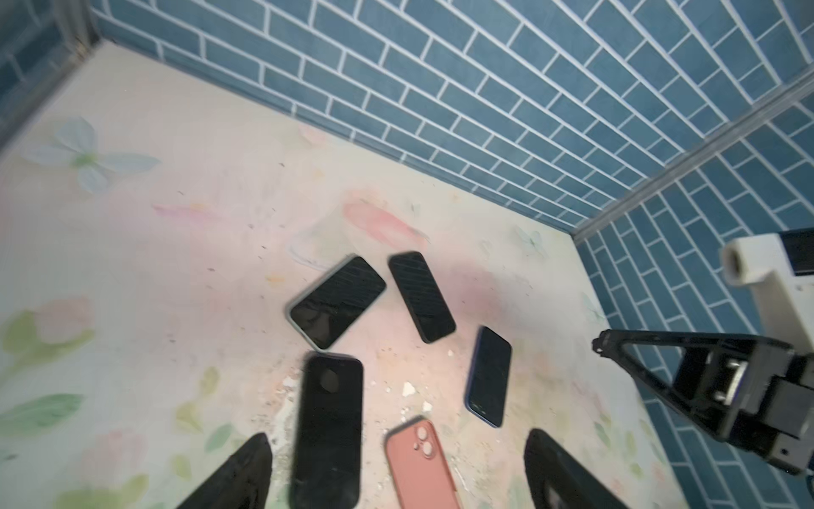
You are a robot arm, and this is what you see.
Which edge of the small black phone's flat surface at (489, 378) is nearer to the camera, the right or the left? left
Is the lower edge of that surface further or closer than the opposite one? closer
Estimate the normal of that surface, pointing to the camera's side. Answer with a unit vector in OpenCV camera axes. [0.48, -0.52, -0.70]
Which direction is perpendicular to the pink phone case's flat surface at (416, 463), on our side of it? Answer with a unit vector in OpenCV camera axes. [0.50, -0.53, -0.68]
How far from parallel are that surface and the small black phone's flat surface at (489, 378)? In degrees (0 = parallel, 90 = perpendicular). 2°
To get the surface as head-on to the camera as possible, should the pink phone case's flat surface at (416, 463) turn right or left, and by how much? turn it left by 32°
